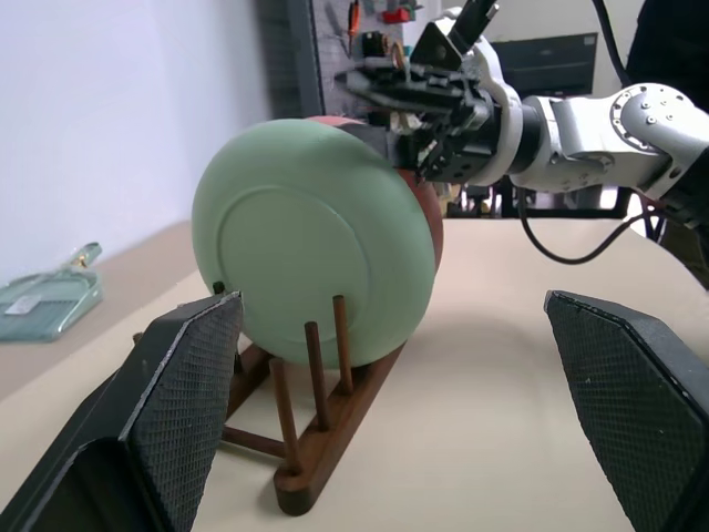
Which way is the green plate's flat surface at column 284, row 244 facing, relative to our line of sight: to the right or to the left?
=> Left.
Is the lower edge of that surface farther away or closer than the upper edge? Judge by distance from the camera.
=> Farther away.
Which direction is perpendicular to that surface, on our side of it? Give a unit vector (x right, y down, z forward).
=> [-0.37, 0.37, -0.85]
